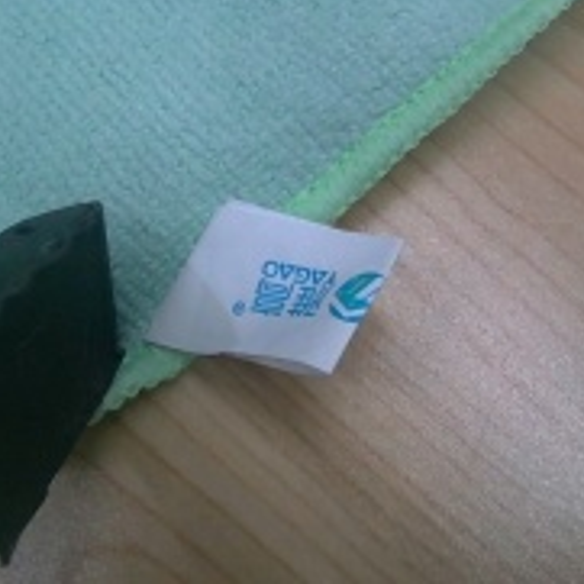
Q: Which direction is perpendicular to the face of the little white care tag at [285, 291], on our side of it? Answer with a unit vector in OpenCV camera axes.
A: (-0.22, -0.25, -0.94)
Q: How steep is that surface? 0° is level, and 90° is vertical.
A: 7°.
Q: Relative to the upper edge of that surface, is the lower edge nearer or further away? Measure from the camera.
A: Nearer.
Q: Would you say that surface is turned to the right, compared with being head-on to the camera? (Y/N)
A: N
